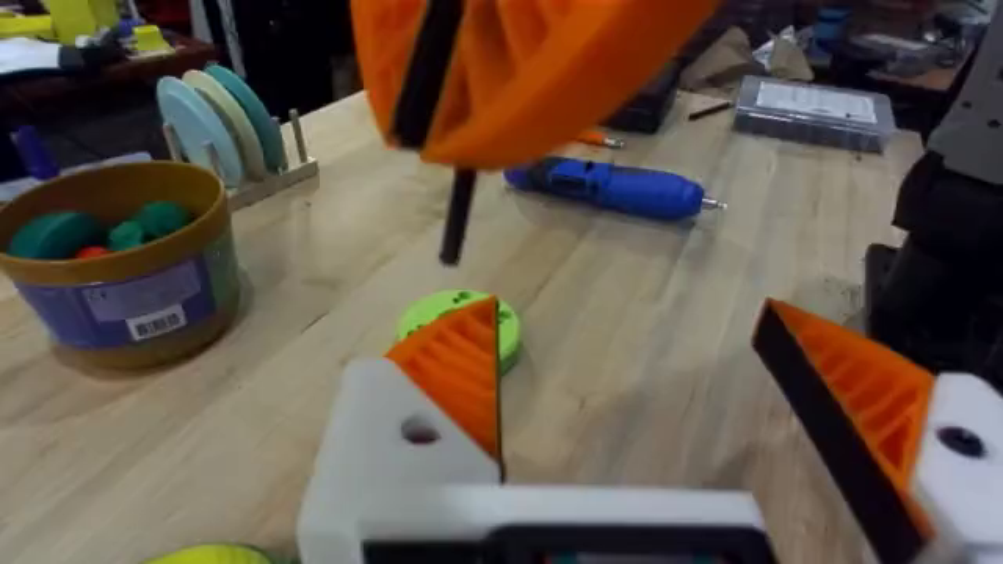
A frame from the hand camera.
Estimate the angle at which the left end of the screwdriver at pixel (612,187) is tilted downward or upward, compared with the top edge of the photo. Upward by 10 degrees.
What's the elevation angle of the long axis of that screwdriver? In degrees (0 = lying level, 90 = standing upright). 2 degrees.
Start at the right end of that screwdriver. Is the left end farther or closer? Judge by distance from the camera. Farther.
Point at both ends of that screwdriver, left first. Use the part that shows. (505,168) and (726,207)
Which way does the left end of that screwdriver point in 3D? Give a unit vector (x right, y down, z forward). x=-0.91, y=-0.23, z=0.34
